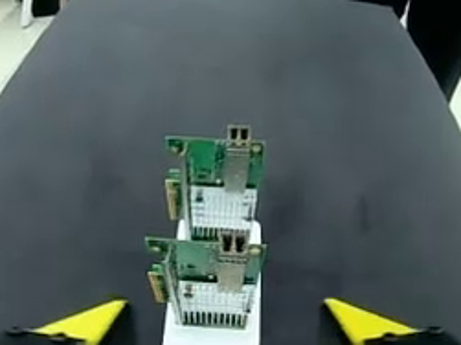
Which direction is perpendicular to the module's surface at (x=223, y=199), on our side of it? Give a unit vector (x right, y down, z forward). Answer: x=-0.09, y=0.68, z=-0.73
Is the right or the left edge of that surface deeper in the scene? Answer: left
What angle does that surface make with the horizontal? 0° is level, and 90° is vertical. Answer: 83 degrees
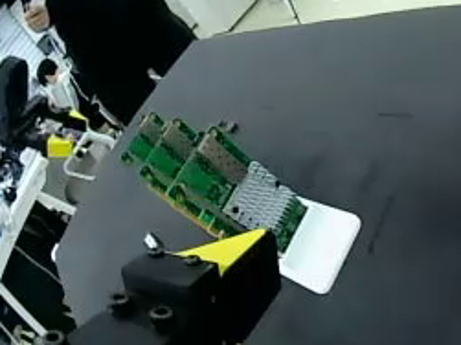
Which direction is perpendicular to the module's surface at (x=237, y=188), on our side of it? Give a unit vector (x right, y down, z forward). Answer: x=0.40, y=0.25, z=-0.88
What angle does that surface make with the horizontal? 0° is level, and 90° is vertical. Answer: 88 degrees
